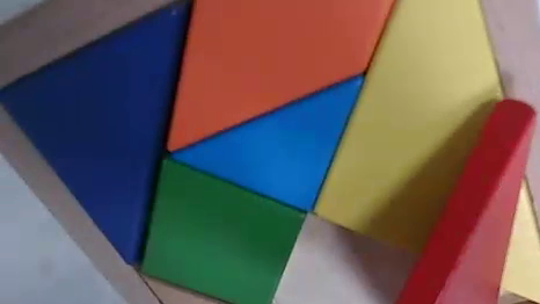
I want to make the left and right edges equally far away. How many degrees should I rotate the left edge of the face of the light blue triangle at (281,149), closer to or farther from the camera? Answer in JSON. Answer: {"turn": "closer", "degrees": 13}
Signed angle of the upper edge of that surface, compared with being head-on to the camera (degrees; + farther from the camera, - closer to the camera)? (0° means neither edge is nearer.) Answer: -26
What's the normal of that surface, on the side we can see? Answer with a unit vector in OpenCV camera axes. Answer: (-0.22, 0.43, -0.88)
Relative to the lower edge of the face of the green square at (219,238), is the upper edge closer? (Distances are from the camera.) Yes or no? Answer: yes
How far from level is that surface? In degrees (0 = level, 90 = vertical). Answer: 1°
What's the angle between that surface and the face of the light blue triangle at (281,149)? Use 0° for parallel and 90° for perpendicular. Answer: 1°
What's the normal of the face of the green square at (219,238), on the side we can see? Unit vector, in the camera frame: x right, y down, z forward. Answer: (-0.21, 0.42, -0.88)
